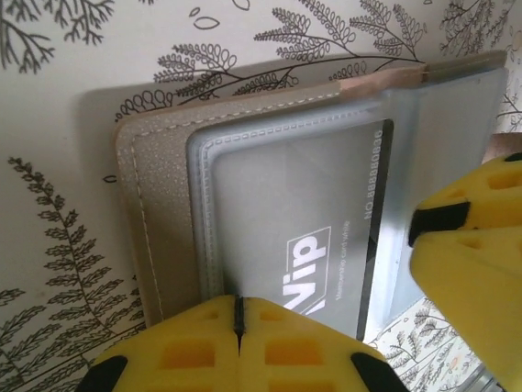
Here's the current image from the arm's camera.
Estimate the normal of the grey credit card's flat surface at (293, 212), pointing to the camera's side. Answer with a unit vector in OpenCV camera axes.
(0.56, 0.33, -0.76)
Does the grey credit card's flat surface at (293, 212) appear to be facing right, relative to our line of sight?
yes
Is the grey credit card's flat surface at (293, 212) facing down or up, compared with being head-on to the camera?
down
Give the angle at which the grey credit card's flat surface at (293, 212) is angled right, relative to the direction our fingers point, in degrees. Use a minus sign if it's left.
30
